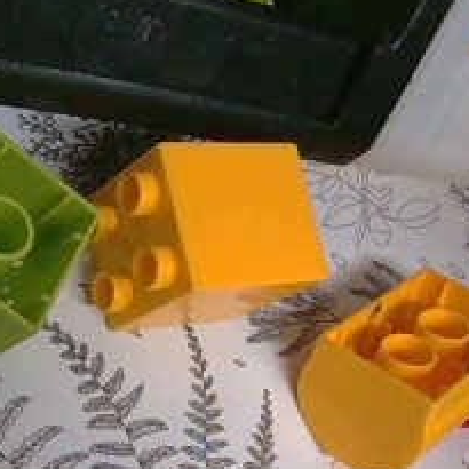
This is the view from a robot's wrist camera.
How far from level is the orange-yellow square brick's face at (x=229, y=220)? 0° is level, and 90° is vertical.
1 deg
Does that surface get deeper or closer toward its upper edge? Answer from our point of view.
Deeper
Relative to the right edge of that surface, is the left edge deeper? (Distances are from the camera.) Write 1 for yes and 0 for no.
0
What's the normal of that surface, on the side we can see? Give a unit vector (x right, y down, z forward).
x=0.63, y=-0.33, z=-0.71
